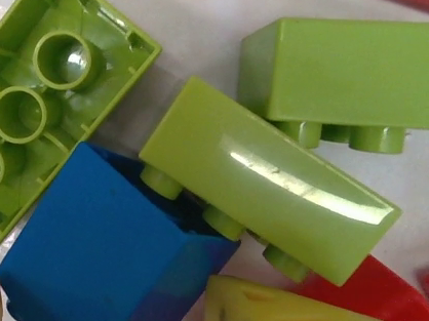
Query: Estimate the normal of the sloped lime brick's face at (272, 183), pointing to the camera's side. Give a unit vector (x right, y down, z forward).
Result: (-0.05, 0.17, -0.98)
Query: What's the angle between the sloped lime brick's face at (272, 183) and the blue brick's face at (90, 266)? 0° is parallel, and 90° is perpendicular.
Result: 17 degrees
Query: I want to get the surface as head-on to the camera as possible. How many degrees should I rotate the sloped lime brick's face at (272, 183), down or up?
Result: turn it up by 13 degrees
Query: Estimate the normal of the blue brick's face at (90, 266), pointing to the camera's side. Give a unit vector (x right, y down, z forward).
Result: (-0.20, -0.08, -0.98)
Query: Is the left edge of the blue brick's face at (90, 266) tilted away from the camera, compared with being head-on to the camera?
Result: yes
